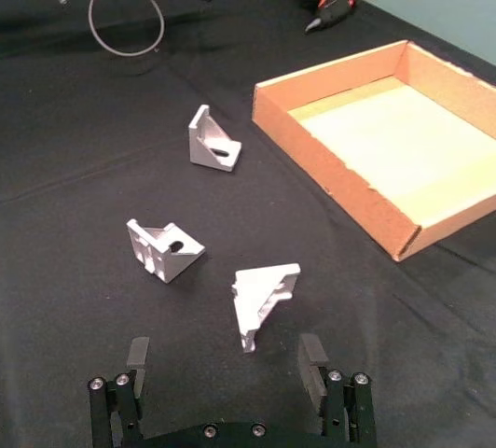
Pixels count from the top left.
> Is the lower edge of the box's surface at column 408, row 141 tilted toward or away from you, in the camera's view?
Toward
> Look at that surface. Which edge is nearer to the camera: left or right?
Left
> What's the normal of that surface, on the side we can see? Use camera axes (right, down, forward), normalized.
(0.12, -0.62, -0.77)
